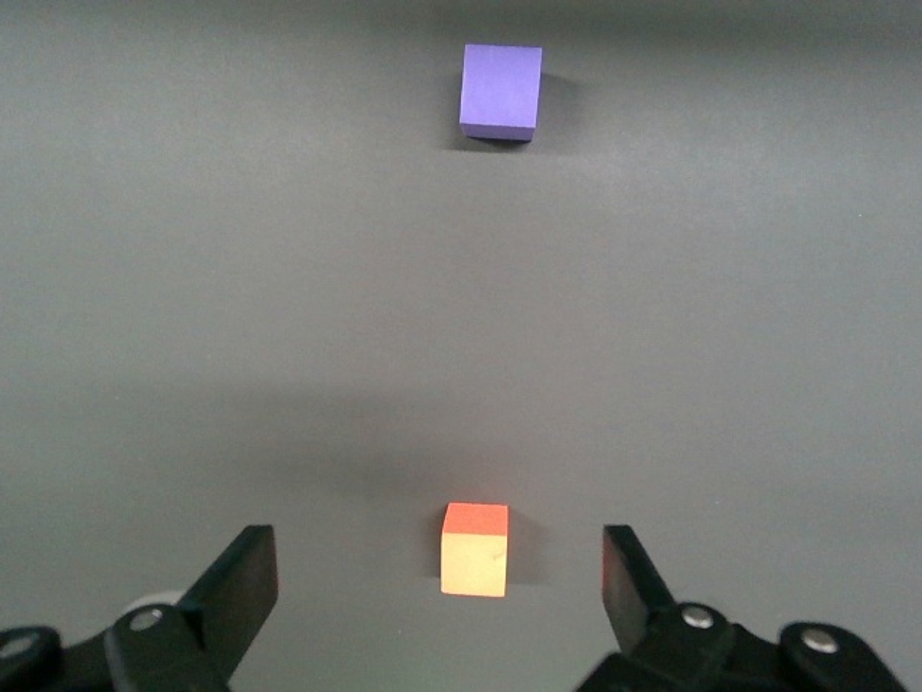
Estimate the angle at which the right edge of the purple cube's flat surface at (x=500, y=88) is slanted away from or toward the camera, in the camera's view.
2 degrees toward
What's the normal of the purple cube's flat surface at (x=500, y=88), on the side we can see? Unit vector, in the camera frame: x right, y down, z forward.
[-0.10, 0.19, -0.98]
